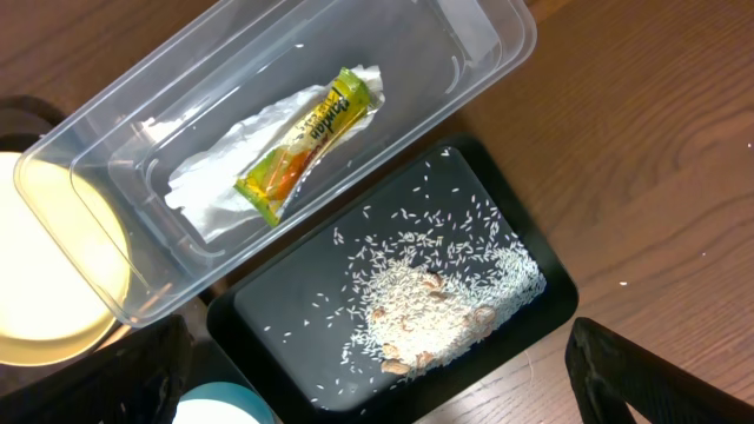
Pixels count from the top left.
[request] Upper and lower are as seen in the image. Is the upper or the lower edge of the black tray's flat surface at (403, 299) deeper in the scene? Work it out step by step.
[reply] Normal (right, down, forward): x=0.01, y=0.12, z=-0.99
Result: The lower edge
